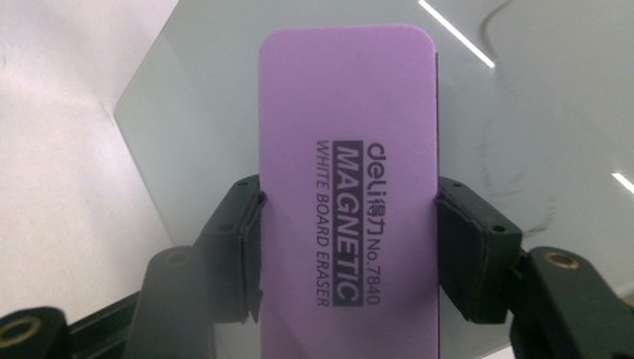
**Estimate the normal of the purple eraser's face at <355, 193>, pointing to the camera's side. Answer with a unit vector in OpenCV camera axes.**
(-0.10, -0.01, -0.99)

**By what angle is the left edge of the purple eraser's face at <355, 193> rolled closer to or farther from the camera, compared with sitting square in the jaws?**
farther by 6 degrees

